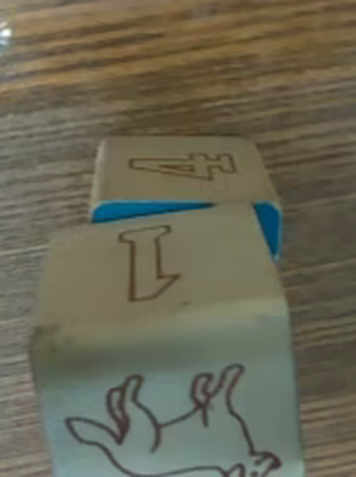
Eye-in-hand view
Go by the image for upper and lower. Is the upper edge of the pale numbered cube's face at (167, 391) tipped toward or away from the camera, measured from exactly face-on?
Toward

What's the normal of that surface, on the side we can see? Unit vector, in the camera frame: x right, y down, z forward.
x=0.04, y=0.37, z=-0.93

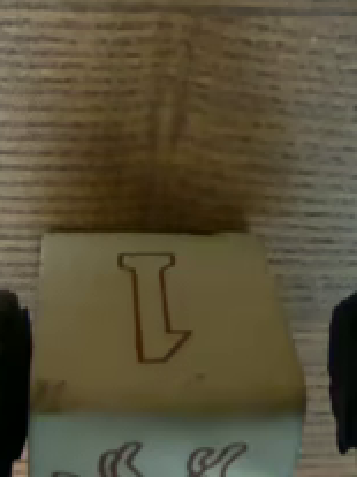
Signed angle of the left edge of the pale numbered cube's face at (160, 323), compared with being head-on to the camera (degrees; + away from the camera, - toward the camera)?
-7

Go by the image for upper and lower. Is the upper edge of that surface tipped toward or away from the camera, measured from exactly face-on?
Away

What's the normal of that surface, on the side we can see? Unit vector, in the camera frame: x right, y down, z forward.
x=0.10, y=-0.74, z=-0.66

